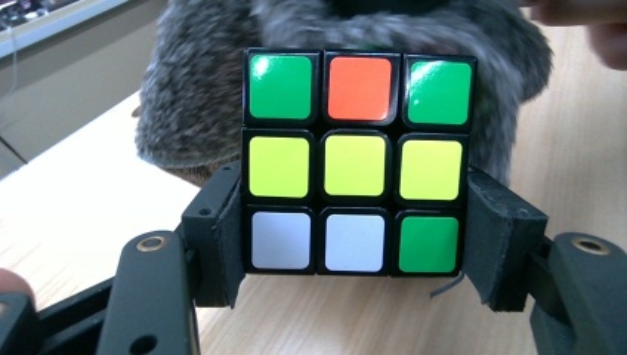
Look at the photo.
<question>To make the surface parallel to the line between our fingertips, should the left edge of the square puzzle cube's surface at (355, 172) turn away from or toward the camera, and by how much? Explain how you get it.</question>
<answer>Normal (right, down, forward): (-0.03, 0.14, -0.99)
Line between the fingertips: (1.00, 0.00, 0.00)
Result: Turn it toward the camera by 2°</answer>
